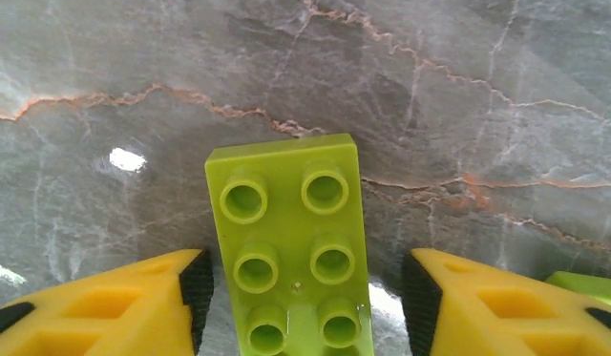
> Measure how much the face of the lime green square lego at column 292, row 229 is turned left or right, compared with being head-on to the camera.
right by 1°
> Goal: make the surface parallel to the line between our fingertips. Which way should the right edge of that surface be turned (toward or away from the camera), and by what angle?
turn it toward the camera by 3°
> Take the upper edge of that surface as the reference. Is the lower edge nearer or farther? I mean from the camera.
farther
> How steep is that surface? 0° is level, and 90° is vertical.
1°
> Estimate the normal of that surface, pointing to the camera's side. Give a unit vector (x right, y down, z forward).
x=0.04, y=0.34, z=-0.94
